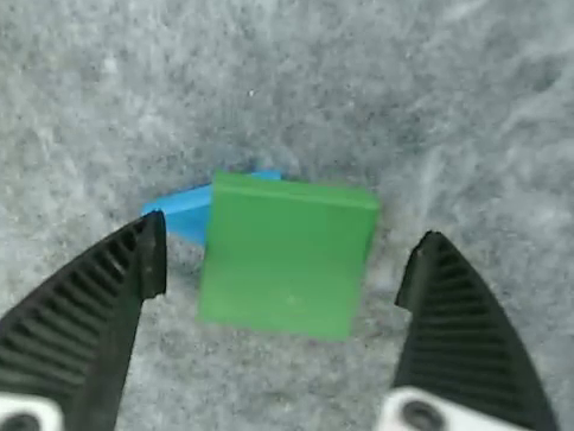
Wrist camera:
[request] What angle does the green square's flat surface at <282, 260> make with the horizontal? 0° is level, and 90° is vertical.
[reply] 3 degrees
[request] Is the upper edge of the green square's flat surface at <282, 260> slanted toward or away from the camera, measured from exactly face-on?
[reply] toward
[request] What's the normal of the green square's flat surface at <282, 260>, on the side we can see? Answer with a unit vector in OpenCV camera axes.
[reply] x=0.09, y=0.39, z=-0.92
